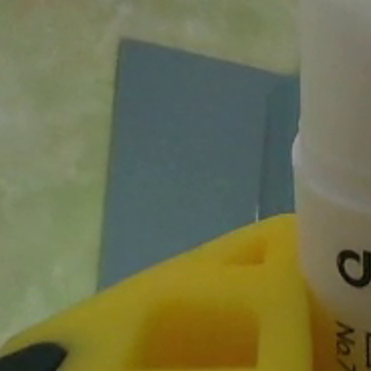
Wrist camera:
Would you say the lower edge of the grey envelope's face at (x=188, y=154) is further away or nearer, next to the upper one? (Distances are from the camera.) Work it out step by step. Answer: Normal (right, down, forward): (0.56, -0.11, -0.82)
Result: nearer
